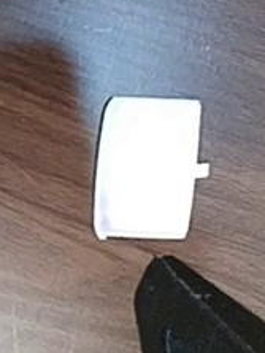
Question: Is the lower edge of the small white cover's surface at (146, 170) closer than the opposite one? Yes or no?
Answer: No.

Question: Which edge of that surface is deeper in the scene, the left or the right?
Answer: The right edge.

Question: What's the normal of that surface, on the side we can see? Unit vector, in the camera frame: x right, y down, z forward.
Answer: (0.15, 0.16, -0.97)

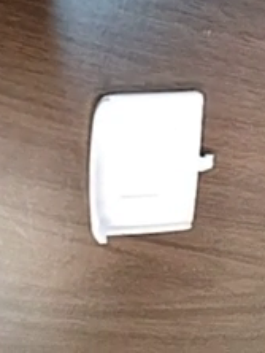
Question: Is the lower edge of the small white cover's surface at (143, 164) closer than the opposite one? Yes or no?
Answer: No.

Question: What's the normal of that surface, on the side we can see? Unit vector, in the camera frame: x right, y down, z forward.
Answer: (0.20, 0.43, -0.88)

